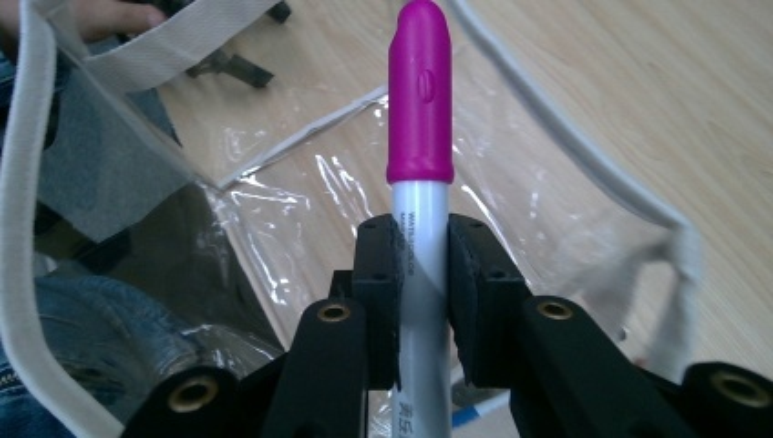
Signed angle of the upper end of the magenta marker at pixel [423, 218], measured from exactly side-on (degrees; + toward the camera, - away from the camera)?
-7
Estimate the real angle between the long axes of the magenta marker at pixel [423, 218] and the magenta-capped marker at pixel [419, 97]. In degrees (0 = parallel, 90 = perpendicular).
3 degrees
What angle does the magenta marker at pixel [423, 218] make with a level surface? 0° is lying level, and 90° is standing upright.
13 degrees
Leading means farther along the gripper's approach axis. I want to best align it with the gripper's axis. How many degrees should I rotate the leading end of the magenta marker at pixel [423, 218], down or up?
turn it 67 degrees down
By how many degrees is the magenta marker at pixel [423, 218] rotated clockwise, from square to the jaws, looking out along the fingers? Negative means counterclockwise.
-1
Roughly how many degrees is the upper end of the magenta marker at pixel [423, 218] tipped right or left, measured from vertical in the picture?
1 degree left
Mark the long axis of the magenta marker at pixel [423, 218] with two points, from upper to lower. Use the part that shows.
[419, 0] and [427, 436]
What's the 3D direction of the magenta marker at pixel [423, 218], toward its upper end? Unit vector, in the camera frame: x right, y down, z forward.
x=-0.01, y=-1.00, z=0.09
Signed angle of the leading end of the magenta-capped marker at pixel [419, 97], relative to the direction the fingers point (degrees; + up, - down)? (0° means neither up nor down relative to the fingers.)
68
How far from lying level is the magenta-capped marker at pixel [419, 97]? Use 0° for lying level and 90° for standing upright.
14 degrees
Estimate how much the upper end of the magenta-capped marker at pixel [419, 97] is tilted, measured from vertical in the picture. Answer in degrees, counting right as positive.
2
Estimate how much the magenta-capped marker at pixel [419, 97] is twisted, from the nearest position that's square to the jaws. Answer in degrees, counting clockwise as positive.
2
